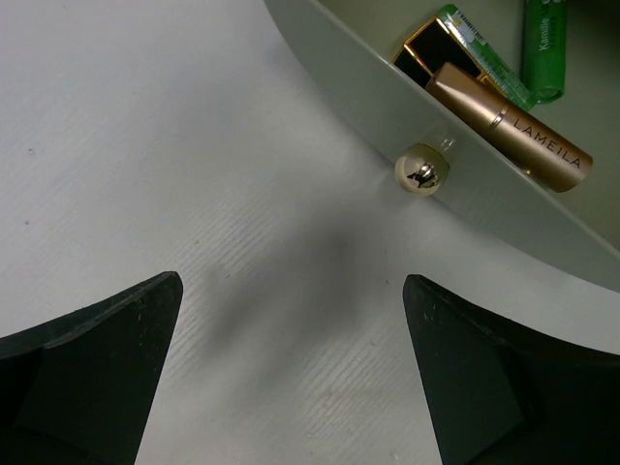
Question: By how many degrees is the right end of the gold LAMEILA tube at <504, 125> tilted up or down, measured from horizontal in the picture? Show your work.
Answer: Ends: right <580, 182>; left <434, 72>
Result: 37° down

